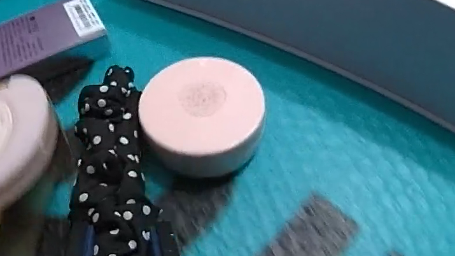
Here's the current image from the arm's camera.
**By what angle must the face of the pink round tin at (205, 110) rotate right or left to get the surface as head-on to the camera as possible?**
Turn it 3° right.

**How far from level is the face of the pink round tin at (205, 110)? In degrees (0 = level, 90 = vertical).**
5°.

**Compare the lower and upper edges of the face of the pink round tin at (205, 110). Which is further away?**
The upper edge.

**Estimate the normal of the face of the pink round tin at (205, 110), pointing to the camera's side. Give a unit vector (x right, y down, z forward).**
x=0.00, y=-0.54, z=-0.84

